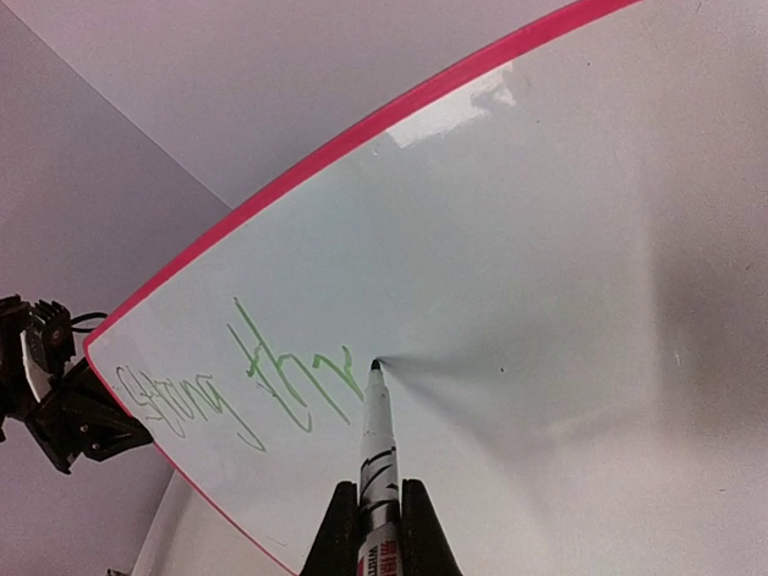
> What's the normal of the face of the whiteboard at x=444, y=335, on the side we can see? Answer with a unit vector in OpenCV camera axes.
x=-0.34, y=0.47, z=-0.81
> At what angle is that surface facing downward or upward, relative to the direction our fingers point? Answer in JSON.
{"direction": "down", "degrees": 3}
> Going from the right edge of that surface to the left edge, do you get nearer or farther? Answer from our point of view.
Farther.
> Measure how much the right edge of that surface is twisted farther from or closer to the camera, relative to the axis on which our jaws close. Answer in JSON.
{"direction": "closer", "degrees": 21}
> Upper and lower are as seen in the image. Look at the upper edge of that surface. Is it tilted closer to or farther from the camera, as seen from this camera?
Closer.
